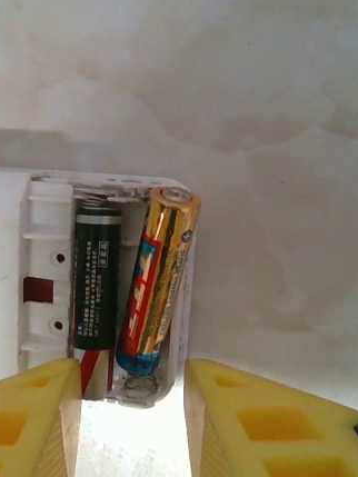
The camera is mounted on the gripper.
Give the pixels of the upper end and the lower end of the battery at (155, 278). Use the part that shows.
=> (175, 187) and (134, 374)
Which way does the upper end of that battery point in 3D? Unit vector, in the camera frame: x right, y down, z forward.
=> [0.21, -0.92, -0.34]
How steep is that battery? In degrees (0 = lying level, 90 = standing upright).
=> 8 deg
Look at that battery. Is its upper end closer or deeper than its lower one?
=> Closer
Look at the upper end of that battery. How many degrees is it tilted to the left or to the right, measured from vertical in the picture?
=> To the right by 12 deg
